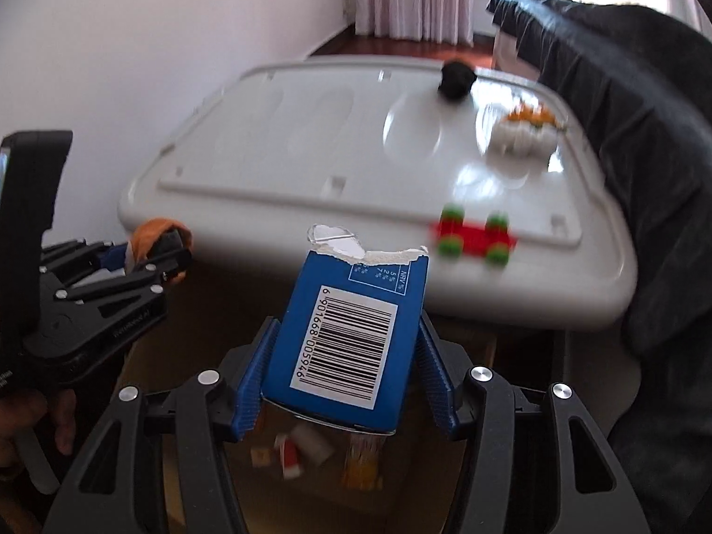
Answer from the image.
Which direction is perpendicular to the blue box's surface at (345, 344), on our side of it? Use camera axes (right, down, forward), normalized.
x=0.05, y=-0.46, z=-0.89
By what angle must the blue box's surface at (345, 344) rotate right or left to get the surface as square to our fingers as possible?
Turn it 1° left
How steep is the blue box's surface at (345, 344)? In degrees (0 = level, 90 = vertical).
8°
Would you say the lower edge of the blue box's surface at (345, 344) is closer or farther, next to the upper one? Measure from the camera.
Closer
